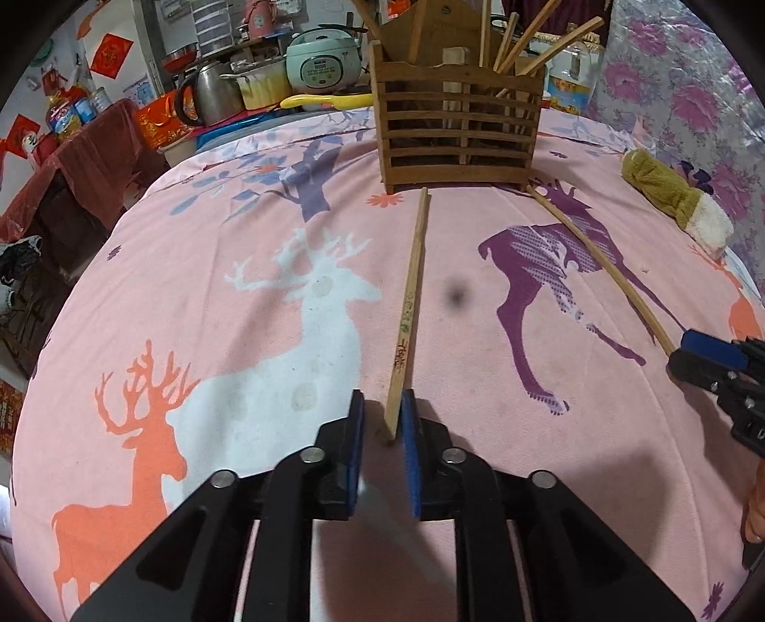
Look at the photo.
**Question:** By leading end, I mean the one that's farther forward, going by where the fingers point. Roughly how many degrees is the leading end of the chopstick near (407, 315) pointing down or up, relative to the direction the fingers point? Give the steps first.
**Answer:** Ends: upper (425, 187); lower (387, 443)
Axis, lower to upper (right, down, forward): (0.17, -0.77, 0.61)
Fingers: (-0.01, -0.22, 0.98)
Result: Up by 39 degrees.

